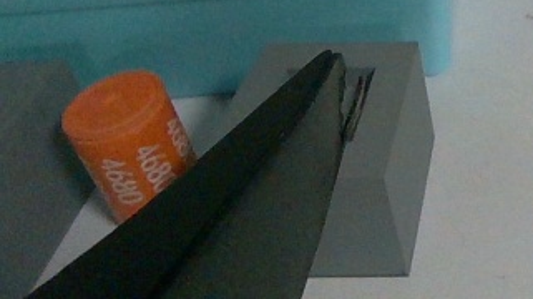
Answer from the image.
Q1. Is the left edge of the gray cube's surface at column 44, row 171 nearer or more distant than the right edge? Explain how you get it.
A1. Normal (right, down, forward): [0.93, 0.03, -0.36]
Result: nearer

